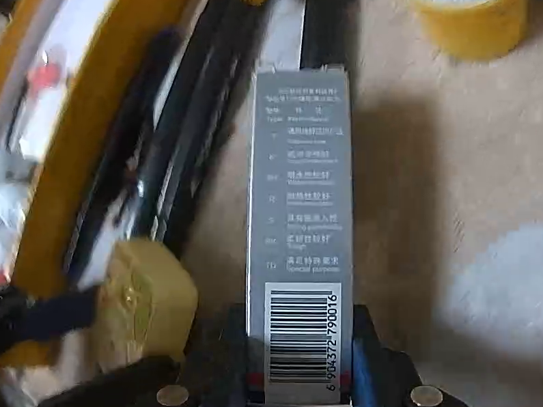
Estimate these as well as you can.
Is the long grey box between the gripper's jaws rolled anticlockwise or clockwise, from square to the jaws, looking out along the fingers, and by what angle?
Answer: 1° clockwise
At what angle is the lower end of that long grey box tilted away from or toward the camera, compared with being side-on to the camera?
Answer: 7° toward
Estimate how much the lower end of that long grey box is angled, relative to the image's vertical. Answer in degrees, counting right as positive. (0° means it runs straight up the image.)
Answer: -1
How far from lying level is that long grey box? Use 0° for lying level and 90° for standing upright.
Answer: 4°
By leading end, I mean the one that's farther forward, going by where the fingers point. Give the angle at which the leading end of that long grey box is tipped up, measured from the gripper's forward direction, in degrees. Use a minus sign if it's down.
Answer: 67
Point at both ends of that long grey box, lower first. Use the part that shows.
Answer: (298, 404) and (303, 67)
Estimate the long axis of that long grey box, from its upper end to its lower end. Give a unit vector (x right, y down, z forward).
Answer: (-0.03, 0.98, -0.18)
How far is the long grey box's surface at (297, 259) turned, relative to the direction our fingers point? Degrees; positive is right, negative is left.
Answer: -2
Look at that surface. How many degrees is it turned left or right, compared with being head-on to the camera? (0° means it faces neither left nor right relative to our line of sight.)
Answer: 2° left
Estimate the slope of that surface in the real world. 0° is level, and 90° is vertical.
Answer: 28°
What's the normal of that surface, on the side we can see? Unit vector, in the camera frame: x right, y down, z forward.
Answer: (-0.09, -0.18, -0.98)
